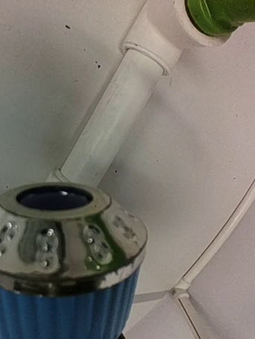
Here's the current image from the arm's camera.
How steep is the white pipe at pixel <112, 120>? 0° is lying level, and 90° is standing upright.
1 deg
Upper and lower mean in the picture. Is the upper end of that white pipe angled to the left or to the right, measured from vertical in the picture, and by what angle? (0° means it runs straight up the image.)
to the right by 30 deg
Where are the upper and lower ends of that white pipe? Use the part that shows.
<148, 56> and <75, 183>
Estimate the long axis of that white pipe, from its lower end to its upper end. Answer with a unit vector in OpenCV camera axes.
x=0.53, y=-0.83, z=-0.15
